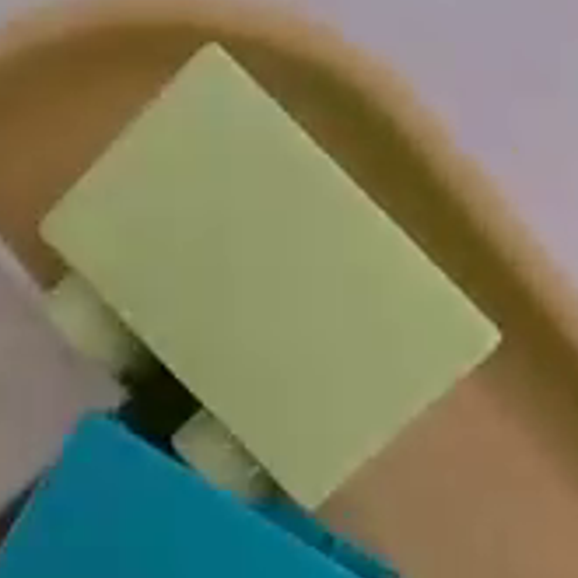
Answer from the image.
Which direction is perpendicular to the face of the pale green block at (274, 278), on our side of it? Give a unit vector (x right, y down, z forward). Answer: x=-0.01, y=-0.13, z=-0.99
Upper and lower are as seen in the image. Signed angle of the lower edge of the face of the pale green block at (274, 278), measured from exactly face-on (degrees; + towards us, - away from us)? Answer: 8
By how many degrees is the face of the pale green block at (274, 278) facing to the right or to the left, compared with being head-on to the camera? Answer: Left by 1°
